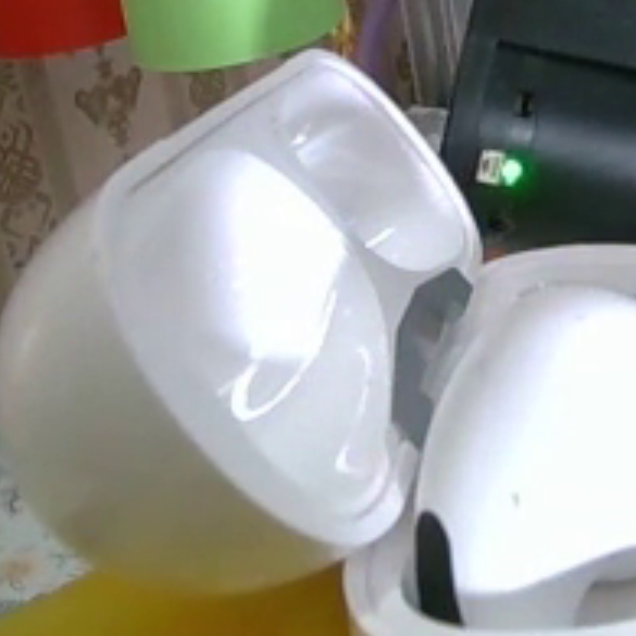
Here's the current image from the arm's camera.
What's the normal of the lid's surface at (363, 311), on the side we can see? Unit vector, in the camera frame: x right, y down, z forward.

x=0.67, y=-0.63, z=-0.39

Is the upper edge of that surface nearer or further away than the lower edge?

further away

